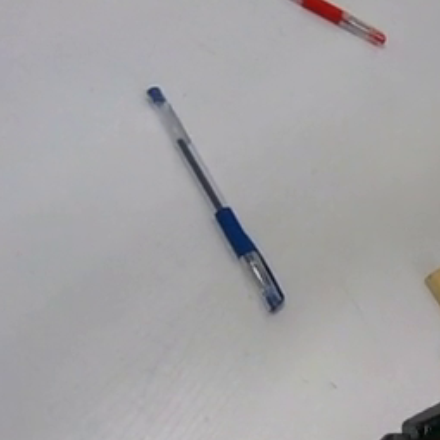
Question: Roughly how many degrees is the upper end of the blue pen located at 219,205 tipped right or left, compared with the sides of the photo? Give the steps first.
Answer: Ends: upper 150,88; lower 280,308
Result: 31° left

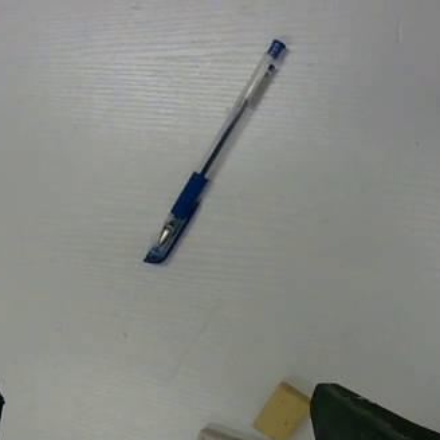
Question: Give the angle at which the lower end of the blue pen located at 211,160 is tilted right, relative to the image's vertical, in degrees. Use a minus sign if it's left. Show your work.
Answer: Ends: lower 151,265; upper 280,40
Result: -30

